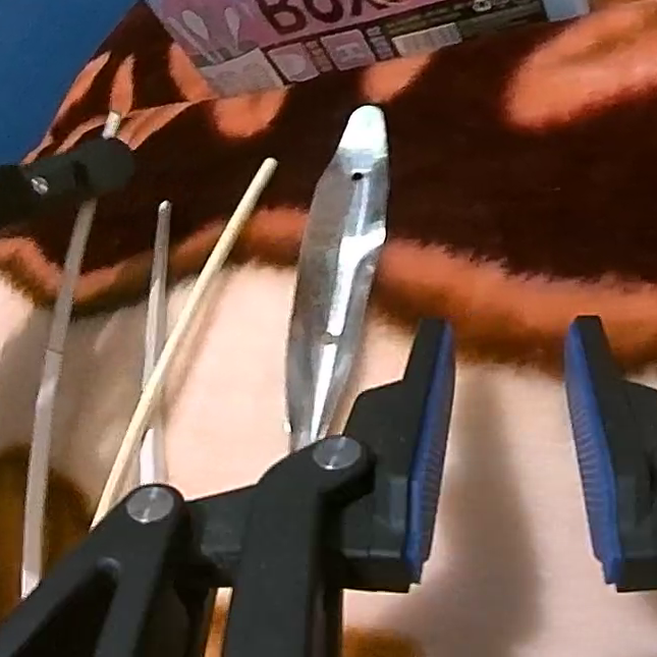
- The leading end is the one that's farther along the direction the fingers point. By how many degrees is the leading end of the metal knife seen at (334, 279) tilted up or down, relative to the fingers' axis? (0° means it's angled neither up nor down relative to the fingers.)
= 36° up
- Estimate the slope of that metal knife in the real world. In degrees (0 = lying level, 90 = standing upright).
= 3°
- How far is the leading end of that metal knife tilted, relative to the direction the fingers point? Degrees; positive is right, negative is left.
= 1
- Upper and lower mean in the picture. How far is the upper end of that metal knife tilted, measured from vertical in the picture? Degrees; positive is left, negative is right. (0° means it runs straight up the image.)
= -10
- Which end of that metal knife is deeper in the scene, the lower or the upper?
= The upper end
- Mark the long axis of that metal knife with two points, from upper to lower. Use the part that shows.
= (369, 105) and (308, 453)
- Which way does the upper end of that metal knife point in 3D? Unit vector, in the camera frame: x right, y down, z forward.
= x=0.16, y=-0.91, z=0.39
